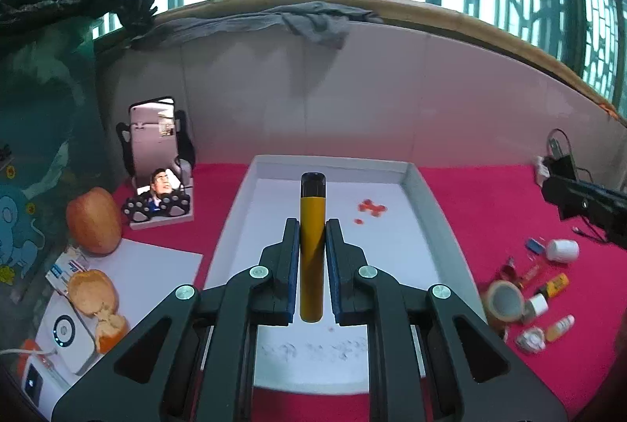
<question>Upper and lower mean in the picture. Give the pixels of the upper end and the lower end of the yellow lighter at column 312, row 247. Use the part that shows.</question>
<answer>column 314, row 172 and column 310, row 322</answer>
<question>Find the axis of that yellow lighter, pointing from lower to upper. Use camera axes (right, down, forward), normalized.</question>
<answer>[0.02, -1.00, -0.05]</answer>
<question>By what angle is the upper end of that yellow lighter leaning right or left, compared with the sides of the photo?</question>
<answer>Right by 1 degree</answer>
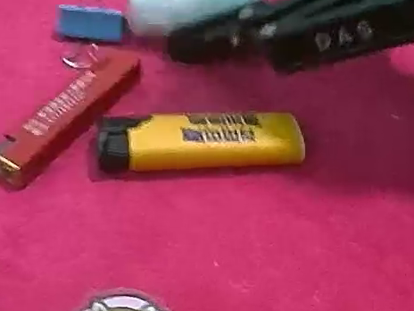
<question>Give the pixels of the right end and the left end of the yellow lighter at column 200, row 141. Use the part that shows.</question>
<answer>column 304, row 136 and column 96, row 148</answer>
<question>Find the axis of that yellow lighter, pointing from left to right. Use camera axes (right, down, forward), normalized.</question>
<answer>[0.97, -0.06, 0.24]</answer>
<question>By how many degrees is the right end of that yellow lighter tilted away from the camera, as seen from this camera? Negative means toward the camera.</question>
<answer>14</answer>
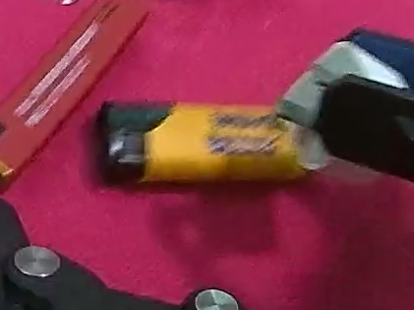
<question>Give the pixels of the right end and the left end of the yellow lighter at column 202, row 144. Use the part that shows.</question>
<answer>column 307, row 143 and column 95, row 143</answer>
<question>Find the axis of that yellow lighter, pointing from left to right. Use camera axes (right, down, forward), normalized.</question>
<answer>[0.87, 0.02, 0.50]</answer>
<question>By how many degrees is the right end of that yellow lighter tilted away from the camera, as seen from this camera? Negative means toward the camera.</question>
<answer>30</answer>
